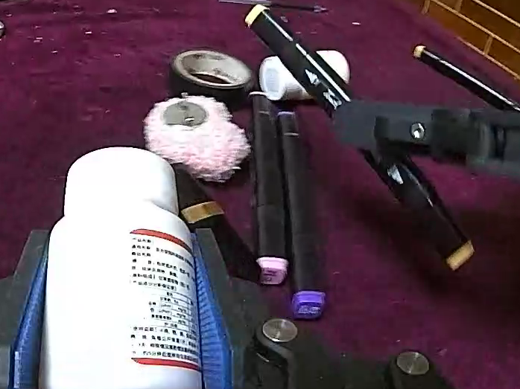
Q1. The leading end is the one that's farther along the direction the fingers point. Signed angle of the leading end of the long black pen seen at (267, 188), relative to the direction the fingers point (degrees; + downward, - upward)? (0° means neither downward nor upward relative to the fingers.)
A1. -23

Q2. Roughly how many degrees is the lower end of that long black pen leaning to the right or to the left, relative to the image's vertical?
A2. 3° to the right.

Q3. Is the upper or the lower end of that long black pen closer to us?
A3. The lower end.

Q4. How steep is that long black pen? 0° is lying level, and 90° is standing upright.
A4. 1°.

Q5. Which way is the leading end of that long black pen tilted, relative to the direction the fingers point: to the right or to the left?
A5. To the right.

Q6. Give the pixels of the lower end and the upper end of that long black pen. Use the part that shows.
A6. (271, 285) and (260, 92)

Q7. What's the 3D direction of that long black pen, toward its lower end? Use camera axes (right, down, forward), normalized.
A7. x=0.03, y=0.71, z=-0.71

